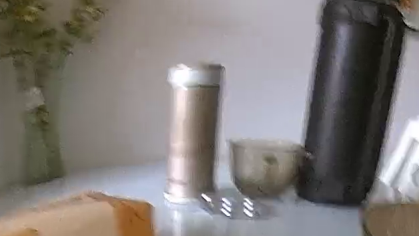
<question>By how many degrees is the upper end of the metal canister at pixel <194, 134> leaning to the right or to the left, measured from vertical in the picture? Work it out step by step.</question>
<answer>Ends: upper <200, 63>; lower <190, 206>
Result: 4° right</answer>
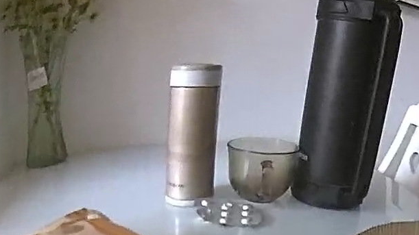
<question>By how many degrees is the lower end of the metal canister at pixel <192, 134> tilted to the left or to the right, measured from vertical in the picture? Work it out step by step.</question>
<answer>Ends: lower <190, 205>; upper <197, 63>
Result: 3° left</answer>
